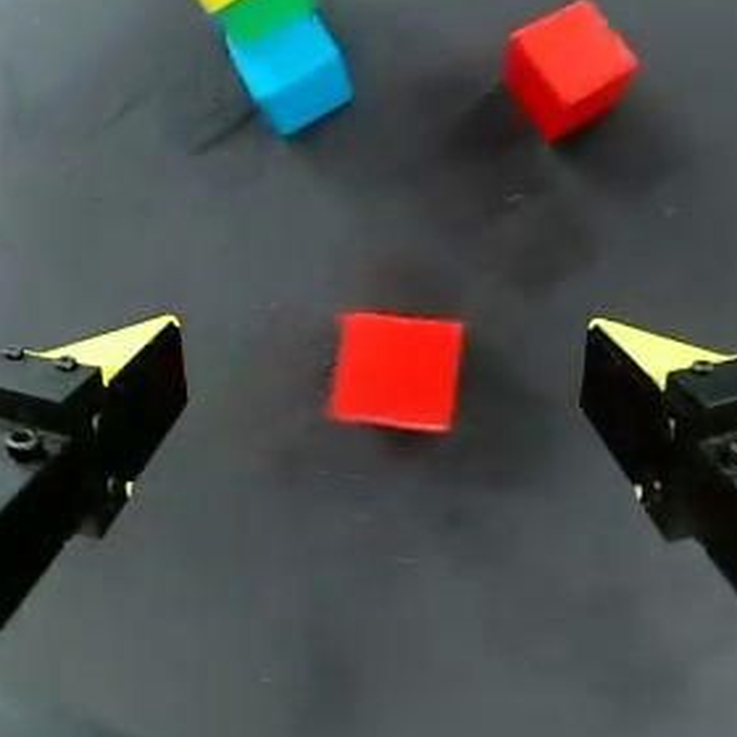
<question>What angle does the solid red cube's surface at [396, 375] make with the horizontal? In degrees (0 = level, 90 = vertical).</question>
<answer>6 deg</answer>
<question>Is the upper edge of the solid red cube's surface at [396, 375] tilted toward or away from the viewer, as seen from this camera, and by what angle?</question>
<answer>3 deg away from the viewer</answer>
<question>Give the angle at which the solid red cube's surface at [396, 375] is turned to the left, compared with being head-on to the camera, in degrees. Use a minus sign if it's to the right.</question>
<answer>1</answer>
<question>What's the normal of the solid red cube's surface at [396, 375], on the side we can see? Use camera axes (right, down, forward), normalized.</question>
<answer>x=-0.07, y=-0.07, z=-1.00</answer>
